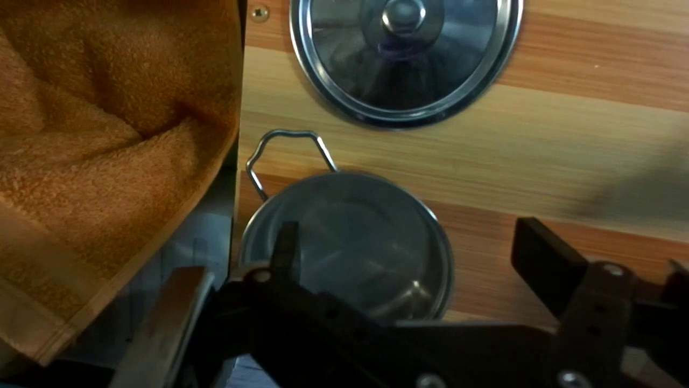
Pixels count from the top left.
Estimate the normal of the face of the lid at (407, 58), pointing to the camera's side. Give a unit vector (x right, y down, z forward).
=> (-0.10, 0.28, -0.95)
